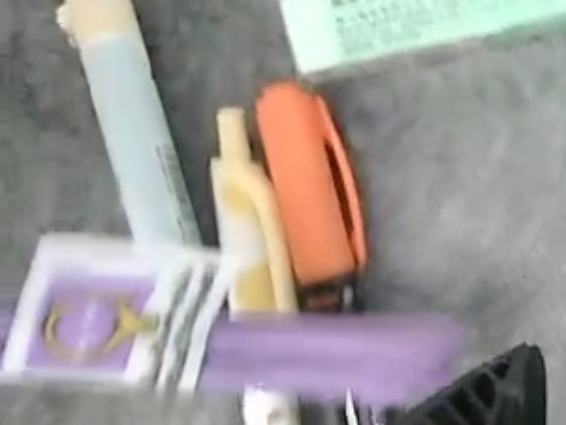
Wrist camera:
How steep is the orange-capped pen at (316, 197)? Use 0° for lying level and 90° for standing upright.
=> 1°
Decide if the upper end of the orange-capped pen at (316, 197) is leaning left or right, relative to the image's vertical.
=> left
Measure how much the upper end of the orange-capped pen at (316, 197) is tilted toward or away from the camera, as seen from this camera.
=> 9° away from the camera
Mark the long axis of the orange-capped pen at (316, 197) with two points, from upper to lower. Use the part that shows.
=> (288, 80) and (342, 310)
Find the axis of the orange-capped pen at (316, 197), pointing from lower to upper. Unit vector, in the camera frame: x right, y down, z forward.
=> (-0.20, -0.97, 0.14)
